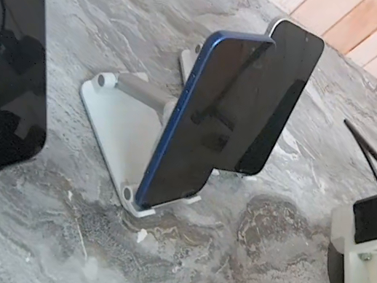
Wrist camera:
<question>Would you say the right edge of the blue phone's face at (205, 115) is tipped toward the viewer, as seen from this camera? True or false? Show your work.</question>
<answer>Normal (right, down, forward): [0.58, 0.64, -0.51]
Result: false</answer>
